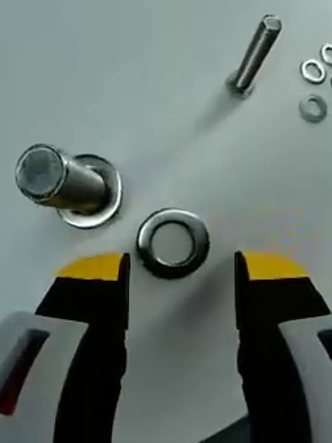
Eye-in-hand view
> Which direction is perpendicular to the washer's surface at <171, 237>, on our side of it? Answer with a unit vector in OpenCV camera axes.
(0.01, 0.03, -1.00)
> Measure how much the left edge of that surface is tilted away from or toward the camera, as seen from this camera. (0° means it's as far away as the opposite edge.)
toward the camera by 2 degrees
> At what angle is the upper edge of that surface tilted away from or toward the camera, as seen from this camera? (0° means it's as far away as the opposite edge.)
toward the camera by 5 degrees
